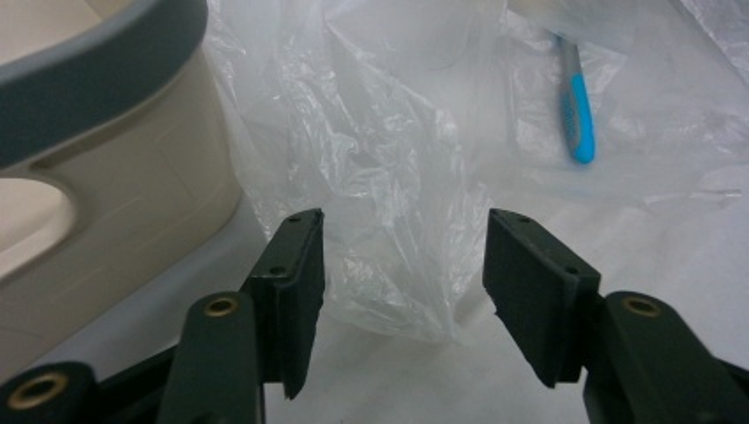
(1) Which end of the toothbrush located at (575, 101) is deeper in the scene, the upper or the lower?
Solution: Upper
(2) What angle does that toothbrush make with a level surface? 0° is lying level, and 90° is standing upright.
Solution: 3 degrees
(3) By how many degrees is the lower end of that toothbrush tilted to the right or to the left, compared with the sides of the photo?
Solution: Right by 7 degrees
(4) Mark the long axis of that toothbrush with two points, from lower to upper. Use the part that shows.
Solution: (583, 164) and (566, 35)
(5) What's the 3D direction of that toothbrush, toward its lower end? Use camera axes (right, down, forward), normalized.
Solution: (-0.18, 0.84, -0.51)
